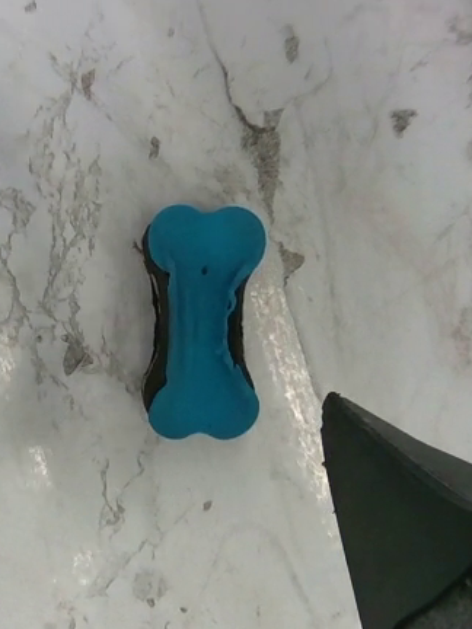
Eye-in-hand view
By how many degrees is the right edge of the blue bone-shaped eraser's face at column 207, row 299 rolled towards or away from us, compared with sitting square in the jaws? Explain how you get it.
Normal (right, down, forward): x=0.21, y=0.02, z=-0.98
Line between the fingertips: x=0.99, y=0.00, z=0.13
Result: away from us by 5 deg
